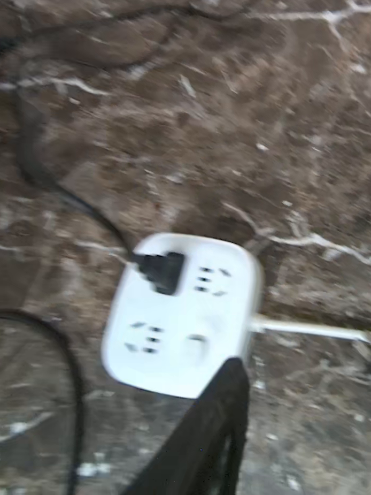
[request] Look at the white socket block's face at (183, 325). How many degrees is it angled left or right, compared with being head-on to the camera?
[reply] left by 26 degrees
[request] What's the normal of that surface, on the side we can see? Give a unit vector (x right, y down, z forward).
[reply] (-0.44, -0.21, -0.88)
